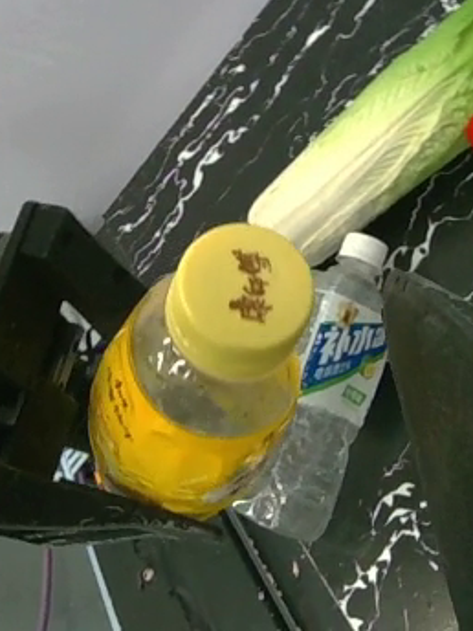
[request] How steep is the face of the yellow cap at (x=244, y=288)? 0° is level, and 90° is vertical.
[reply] 47 deg
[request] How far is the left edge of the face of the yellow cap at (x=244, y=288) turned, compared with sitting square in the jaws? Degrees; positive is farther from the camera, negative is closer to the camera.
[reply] -3
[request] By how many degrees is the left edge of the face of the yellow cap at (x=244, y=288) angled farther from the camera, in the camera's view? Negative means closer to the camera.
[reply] -7
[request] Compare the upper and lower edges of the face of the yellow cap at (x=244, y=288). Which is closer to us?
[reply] lower
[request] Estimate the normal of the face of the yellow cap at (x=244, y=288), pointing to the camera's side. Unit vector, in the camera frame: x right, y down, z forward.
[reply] (0.11, -0.30, -0.95)
